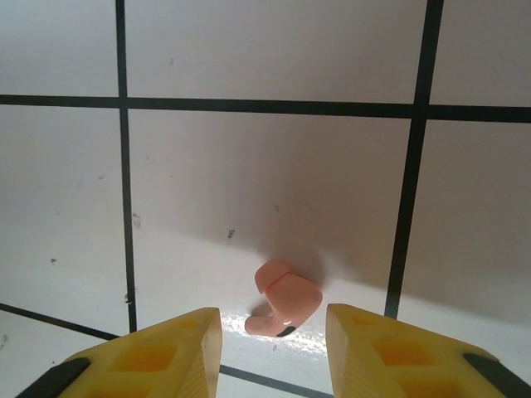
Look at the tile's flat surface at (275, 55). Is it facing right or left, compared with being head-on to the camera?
left
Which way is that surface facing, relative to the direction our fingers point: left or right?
left
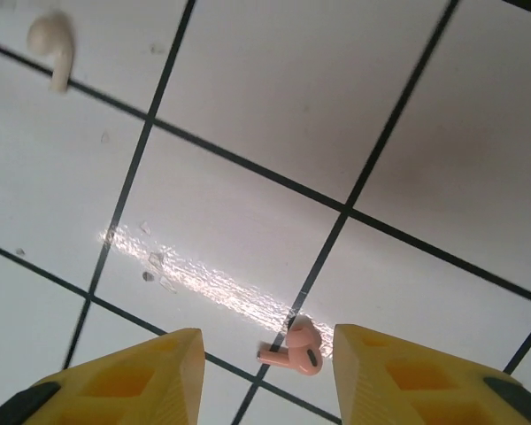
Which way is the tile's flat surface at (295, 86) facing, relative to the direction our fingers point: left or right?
left
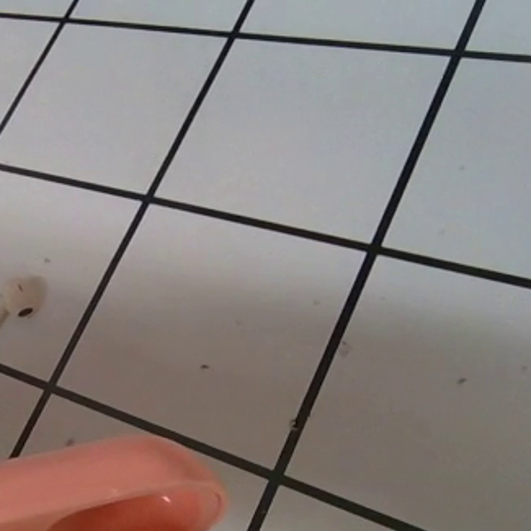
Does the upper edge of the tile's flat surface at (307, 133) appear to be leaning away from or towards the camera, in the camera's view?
away from the camera
